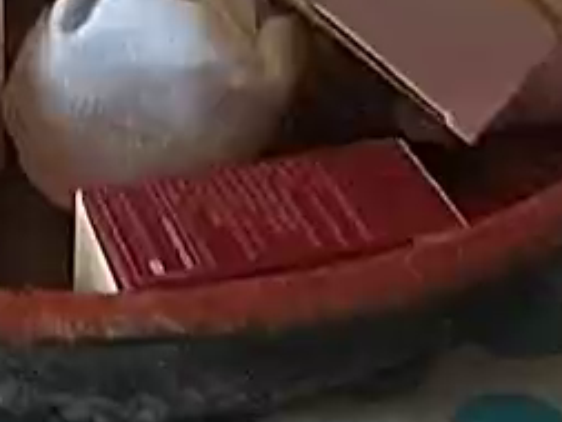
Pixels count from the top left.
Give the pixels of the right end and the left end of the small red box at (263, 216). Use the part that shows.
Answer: (456, 176) and (70, 254)
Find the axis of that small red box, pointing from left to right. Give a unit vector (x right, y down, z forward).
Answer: x=0.90, y=-0.18, z=0.39
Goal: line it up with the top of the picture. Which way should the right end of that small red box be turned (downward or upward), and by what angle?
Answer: turn it down by 11°
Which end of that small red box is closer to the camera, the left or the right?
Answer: left
